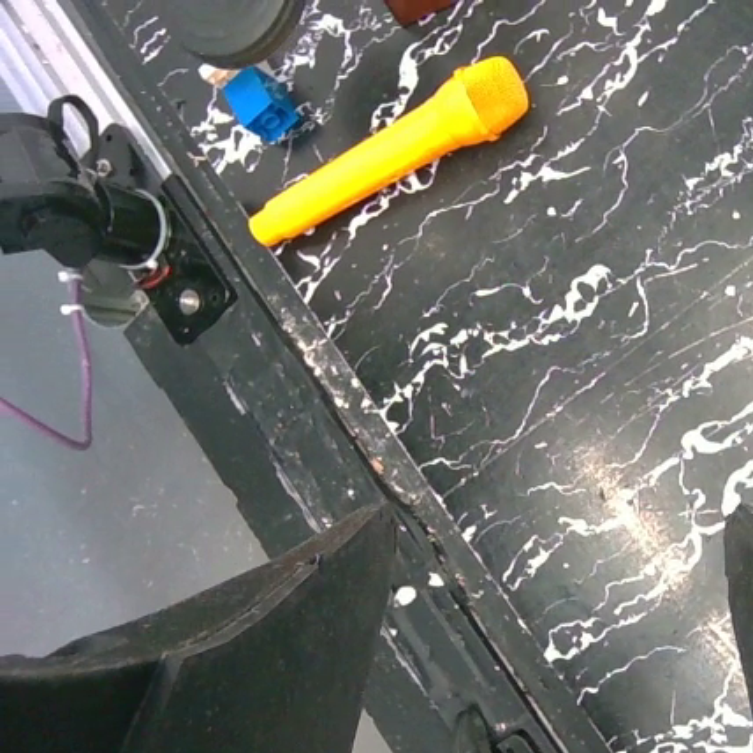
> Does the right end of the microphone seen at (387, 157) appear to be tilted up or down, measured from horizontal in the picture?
Up
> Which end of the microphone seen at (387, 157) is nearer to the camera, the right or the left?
Right
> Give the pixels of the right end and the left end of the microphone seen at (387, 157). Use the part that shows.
(521, 79) and (254, 236)
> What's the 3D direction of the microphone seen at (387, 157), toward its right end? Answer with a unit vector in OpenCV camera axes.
(0.75, -0.34, -0.57)
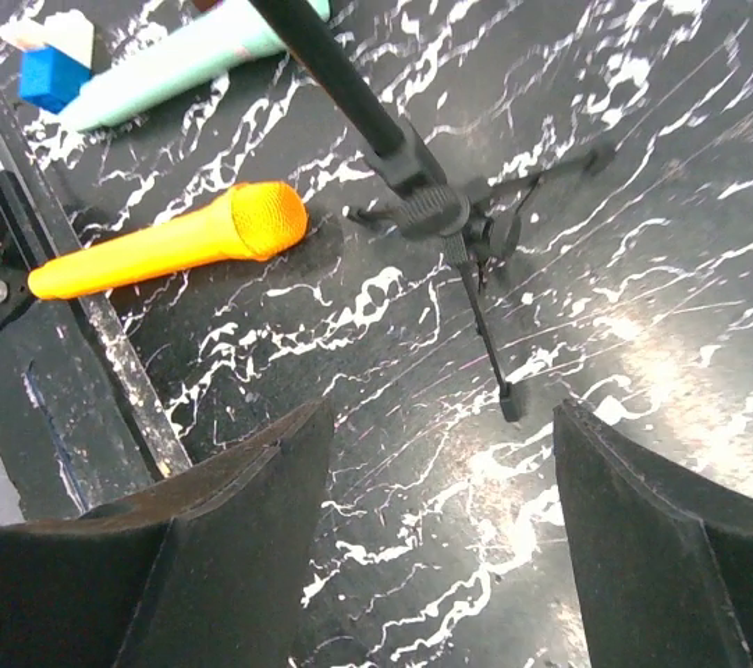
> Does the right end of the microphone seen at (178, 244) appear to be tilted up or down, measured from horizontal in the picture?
Up
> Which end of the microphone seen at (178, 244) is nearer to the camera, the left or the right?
Right
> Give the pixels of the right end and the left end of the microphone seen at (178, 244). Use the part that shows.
(303, 206) and (30, 290)
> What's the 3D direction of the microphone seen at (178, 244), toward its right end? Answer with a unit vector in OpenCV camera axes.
(0.87, -0.17, -0.46)
